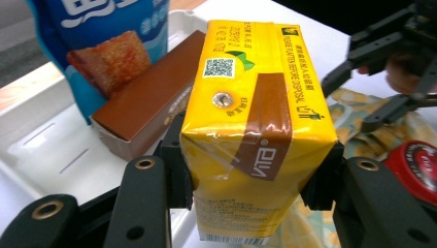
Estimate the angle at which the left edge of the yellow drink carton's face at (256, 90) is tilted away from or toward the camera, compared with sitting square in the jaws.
toward by 3 degrees

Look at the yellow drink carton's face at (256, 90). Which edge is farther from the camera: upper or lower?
upper

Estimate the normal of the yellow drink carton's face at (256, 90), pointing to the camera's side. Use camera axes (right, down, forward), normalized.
(0.06, -0.60, -0.80)

